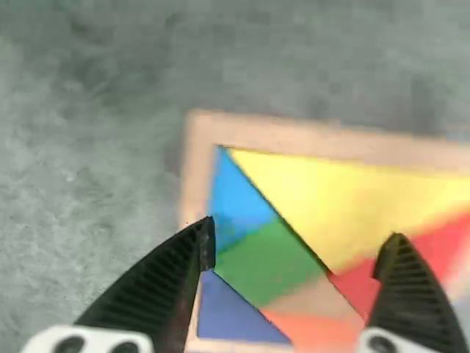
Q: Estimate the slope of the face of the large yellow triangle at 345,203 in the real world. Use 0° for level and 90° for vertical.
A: 3 degrees
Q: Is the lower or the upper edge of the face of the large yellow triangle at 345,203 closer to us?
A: upper
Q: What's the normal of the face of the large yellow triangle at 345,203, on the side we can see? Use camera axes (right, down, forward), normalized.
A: [-0.02, 0.43, -0.90]
